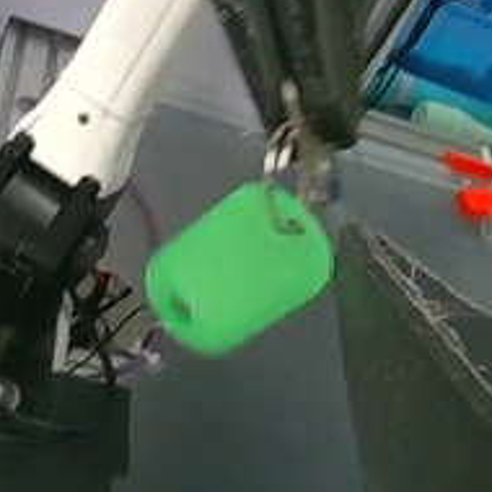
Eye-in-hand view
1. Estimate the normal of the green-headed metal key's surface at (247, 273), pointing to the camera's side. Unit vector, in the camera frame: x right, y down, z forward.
(-0.21, 0.26, -0.94)
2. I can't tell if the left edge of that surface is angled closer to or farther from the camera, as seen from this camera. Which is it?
Farther.
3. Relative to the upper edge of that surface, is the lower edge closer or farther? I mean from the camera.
Farther.
